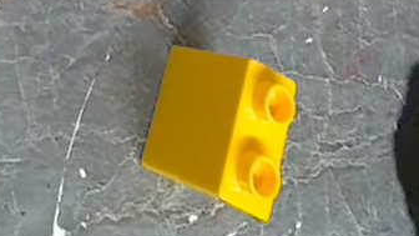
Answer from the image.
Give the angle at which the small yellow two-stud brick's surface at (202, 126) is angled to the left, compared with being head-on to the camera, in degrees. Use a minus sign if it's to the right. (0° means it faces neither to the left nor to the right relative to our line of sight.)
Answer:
55
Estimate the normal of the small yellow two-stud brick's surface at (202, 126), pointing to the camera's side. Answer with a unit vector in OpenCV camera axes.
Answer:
x=-0.78, y=-0.29, z=-0.55
